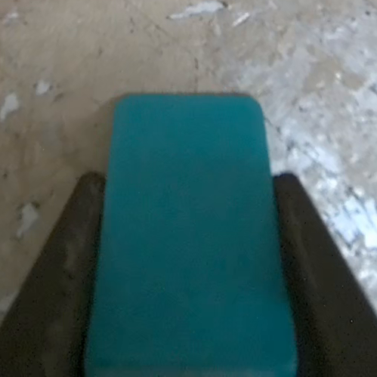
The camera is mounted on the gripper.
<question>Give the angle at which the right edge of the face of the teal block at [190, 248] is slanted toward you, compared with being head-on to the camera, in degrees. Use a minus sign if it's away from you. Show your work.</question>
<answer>Normal (right, down, forward): (0.08, -0.40, -0.91)
Result: -5</answer>
